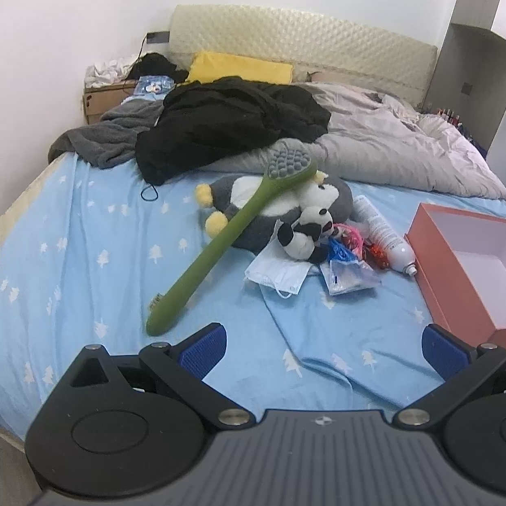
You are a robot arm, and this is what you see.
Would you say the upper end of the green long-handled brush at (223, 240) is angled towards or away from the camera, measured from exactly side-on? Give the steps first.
Ends: upper (305, 152); lower (148, 334)
Axis, lower to upper (right, down, forward): x=0.57, y=-0.71, z=0.40
Result: away
